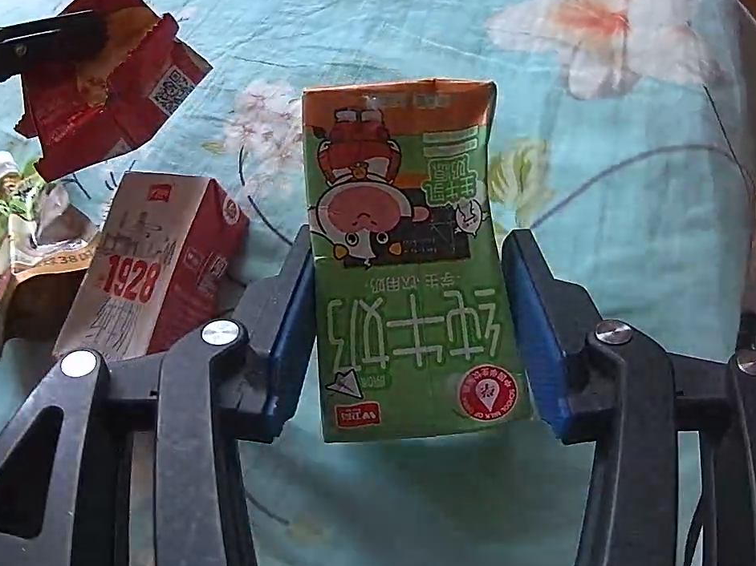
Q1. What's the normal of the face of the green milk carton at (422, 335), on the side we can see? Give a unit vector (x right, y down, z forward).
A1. [-0.03, -0.09, -1.00]

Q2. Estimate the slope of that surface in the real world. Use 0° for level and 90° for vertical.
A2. 20 degrees

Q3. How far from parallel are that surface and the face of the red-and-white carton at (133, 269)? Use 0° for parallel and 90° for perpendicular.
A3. 19 degrees

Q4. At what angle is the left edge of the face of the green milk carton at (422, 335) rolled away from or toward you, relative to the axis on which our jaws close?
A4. 2 degrees toward me

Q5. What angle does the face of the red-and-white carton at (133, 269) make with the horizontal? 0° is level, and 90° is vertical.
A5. 3 degrees

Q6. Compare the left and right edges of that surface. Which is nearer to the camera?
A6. the right edge

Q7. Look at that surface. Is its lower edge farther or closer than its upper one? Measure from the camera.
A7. closer

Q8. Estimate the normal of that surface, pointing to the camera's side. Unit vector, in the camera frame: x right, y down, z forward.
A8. [-0.27, -0.30, -0.91]

